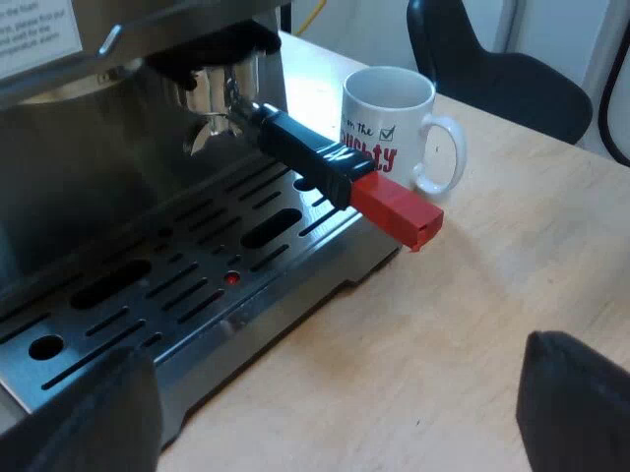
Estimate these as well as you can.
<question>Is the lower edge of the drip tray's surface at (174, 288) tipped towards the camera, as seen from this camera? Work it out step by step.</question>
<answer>Normal (right, down, forward): x=0.04, y=-0.75, z=-0.65
Result: Yes.</answer>
